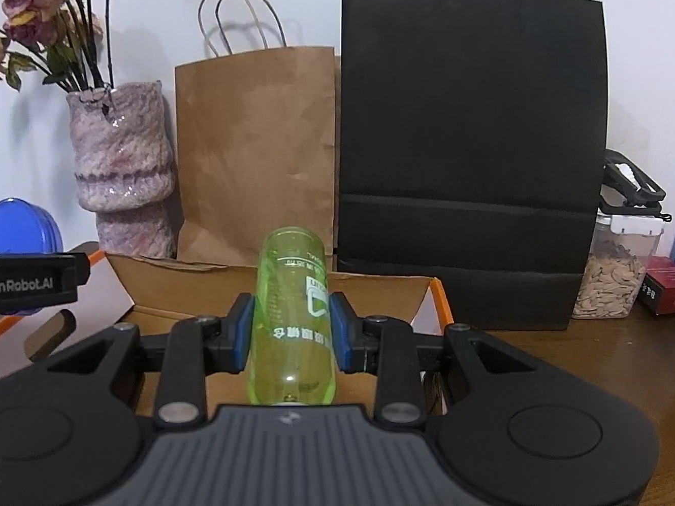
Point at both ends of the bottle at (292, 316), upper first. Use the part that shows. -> (293, 227) and (291, 405)
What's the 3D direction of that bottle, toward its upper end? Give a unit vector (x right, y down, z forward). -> (-0.08, -0.69, 0.72)
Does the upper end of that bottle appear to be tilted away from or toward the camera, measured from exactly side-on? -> away
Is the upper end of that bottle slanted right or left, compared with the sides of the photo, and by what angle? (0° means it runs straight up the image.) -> right by 1 degree
